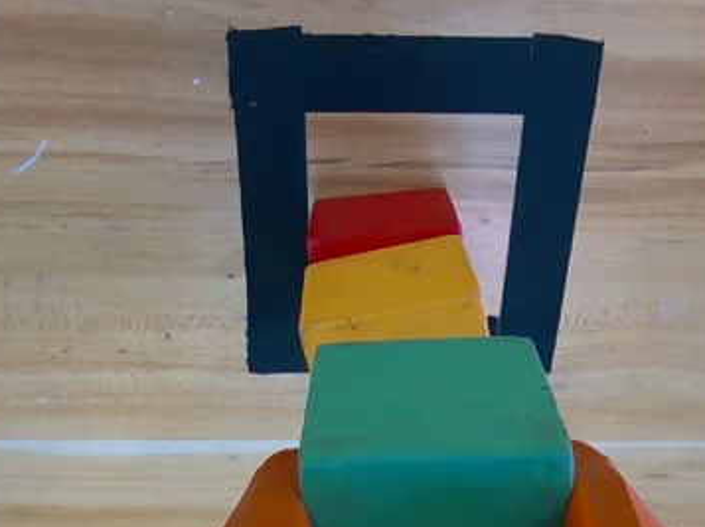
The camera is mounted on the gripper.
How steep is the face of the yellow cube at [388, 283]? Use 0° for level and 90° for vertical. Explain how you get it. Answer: Normal (right, down, forward): x=-0.19, y=-0.89, z=-0.42
Up: x=0.01, y=0.33, z=-0.95
Result: 84°
